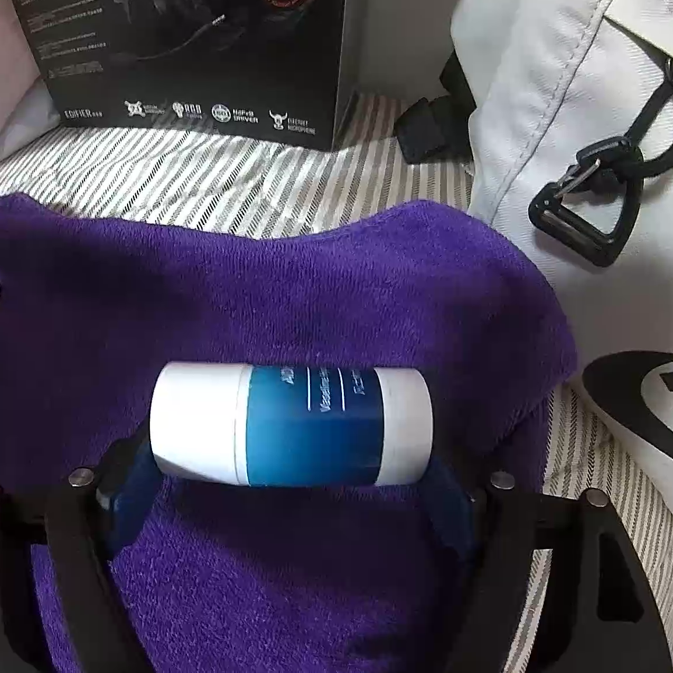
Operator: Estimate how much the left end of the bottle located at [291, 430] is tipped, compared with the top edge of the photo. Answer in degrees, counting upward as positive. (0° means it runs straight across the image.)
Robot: 1
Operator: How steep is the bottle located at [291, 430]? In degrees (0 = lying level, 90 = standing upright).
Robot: 0 degrees.
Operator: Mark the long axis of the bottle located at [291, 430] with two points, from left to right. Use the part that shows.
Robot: [149, 422] and [433, 425]
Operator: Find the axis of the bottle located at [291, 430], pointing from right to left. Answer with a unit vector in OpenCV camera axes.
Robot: (-0.99, -0.01, -0.13)
